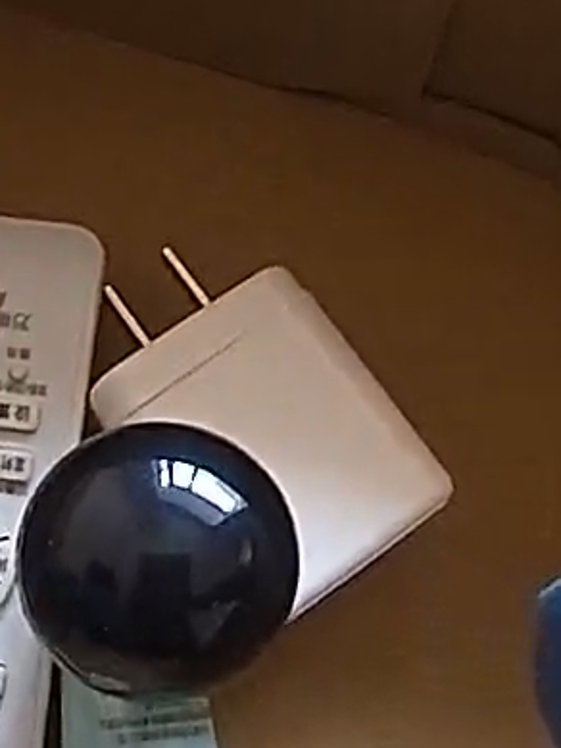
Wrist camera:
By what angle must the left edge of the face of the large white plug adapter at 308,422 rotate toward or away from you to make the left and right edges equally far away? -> turn it away from me by 8°
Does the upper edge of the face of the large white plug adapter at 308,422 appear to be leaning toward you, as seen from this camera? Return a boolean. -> false
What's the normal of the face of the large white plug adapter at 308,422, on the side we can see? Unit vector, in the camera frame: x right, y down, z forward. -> [0.11, -0.27, -0.95]
